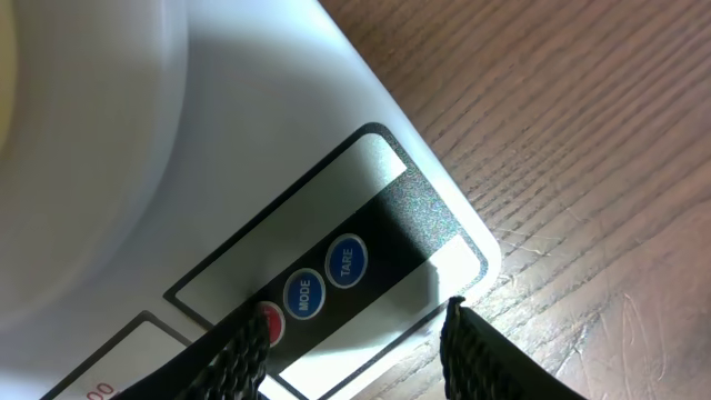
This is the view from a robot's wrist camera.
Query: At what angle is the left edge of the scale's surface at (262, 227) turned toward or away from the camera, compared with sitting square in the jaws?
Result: 10 degrees toward the camera
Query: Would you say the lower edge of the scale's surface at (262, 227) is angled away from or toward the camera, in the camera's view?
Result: Away from the camera
